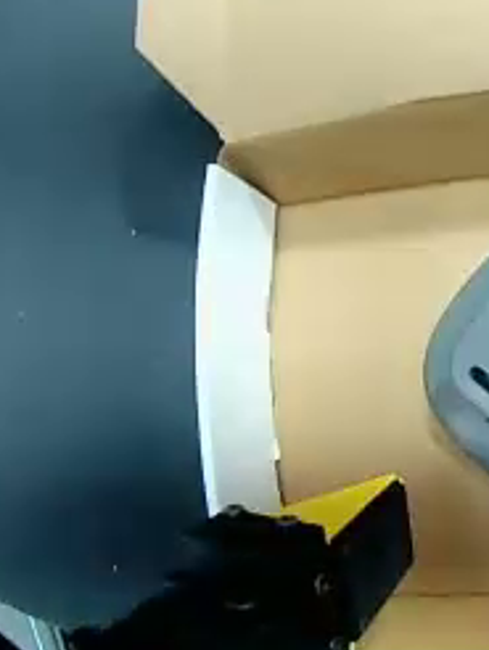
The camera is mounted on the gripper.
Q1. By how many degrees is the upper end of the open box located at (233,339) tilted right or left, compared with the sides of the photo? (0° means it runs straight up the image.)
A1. 0°

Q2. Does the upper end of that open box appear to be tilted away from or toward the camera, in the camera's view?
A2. Away

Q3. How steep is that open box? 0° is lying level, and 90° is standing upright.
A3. 1°

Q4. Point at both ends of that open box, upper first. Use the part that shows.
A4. (245,167) and (243,510)

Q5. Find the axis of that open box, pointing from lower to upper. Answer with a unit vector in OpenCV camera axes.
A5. [0.02, -0.99, 0.16]

